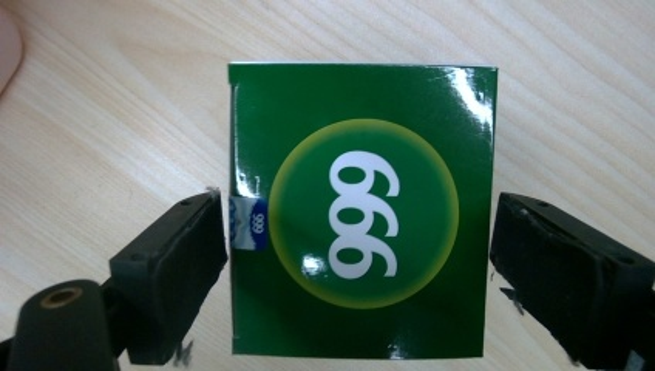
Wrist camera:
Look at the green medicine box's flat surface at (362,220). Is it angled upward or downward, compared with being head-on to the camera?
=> Down.
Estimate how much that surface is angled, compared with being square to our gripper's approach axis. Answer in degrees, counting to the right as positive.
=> -2
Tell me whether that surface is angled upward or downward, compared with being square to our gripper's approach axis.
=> Up.
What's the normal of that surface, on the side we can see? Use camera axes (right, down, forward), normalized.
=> x=-0.02, y=0.10, z=-0.99
